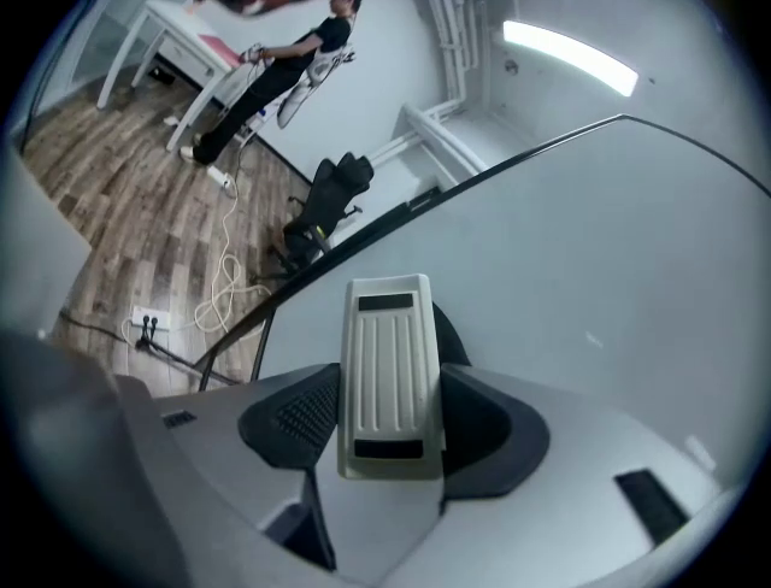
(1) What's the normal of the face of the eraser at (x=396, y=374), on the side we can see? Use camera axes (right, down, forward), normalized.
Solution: x=-0.18, y=-0.38, z=-0.91
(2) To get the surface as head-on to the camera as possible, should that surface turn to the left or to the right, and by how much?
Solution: Turn it right by 7°.
